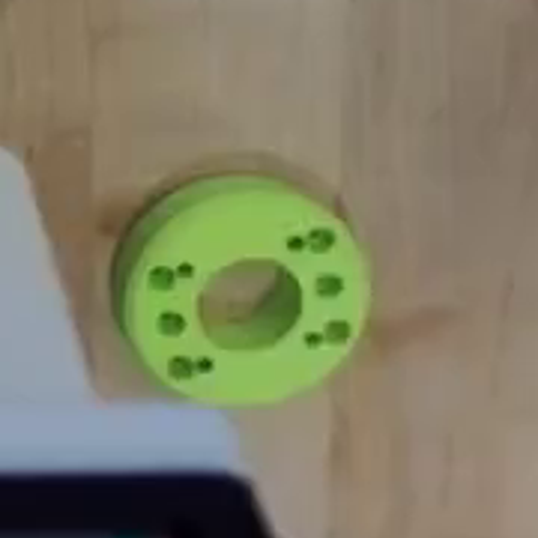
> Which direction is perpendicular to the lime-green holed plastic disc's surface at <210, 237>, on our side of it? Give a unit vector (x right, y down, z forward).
x=0.39, y=0.45, z=-0.80
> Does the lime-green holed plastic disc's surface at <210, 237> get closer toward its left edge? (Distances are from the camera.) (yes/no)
yes
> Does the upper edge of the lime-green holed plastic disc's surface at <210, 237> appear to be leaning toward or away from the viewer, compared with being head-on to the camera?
toward
